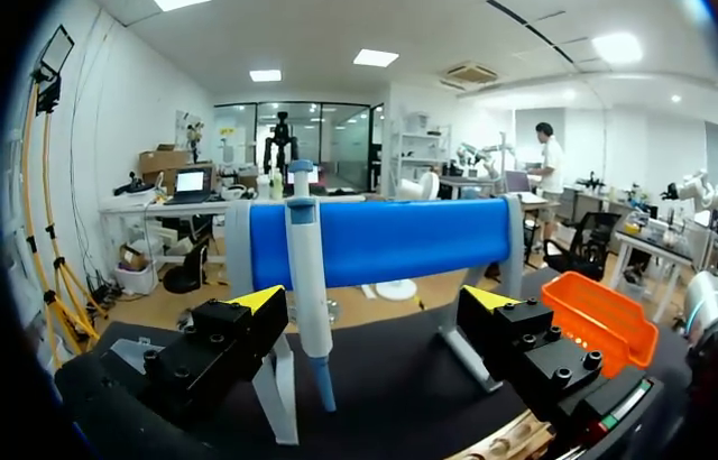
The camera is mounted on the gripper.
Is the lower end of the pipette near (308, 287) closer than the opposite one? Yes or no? No
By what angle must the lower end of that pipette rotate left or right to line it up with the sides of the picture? Turn it 7° left
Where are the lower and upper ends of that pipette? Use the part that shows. (331, 411) and (299, 159)
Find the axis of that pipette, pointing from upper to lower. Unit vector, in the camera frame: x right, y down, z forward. [0.05, 0.99, 0.12]
